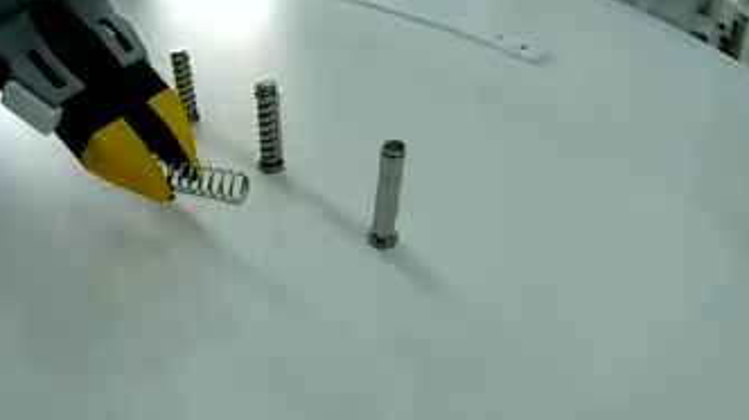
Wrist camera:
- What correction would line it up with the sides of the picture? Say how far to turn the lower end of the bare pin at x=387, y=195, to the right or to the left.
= Turn it right by 7°.
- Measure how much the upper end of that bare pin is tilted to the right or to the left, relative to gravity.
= Left by 1°.
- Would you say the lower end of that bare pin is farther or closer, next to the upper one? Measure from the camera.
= Farther.
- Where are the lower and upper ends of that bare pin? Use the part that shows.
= x=380, y=249 and x=393, y=140
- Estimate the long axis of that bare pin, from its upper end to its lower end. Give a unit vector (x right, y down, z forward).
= (-0.09, 0.76, 0.65)
